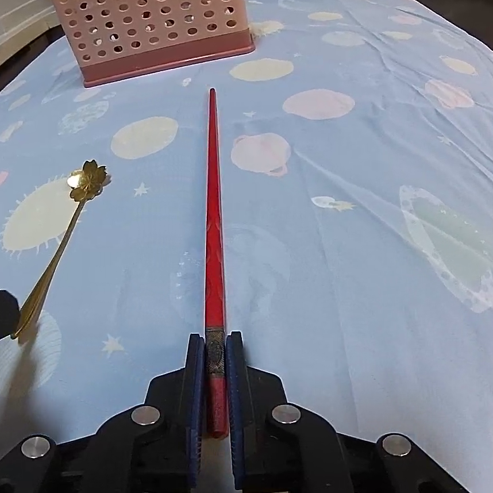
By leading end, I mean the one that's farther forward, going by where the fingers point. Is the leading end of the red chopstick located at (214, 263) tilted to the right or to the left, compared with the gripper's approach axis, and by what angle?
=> 1 deg to the left
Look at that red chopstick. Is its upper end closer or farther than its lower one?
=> Farther
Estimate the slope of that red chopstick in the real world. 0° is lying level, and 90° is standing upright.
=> 2 deg
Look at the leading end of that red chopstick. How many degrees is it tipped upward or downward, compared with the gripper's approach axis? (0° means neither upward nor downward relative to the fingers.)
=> 35 deg upward
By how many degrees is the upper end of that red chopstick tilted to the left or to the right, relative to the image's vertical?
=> 1 deg to the left
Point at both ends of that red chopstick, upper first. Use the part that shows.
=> (211, 88) and (218, 438)
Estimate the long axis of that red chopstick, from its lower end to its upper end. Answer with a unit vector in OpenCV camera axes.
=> x=-0.07, y=-0.75, z=0.66
